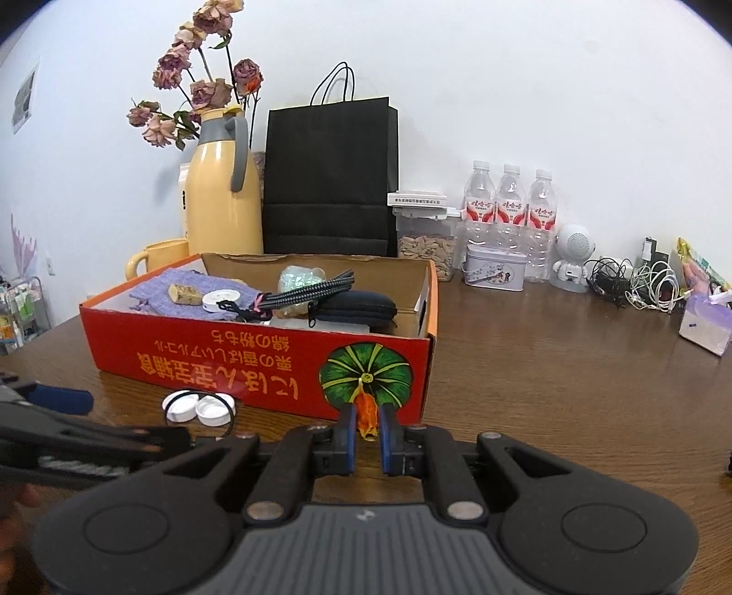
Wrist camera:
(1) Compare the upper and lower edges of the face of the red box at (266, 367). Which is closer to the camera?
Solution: The upper edge
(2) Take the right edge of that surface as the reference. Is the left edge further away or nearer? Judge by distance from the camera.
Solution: Further away
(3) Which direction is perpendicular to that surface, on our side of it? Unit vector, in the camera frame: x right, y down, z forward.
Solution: x=-0.18, y=0.35, z=-0.92
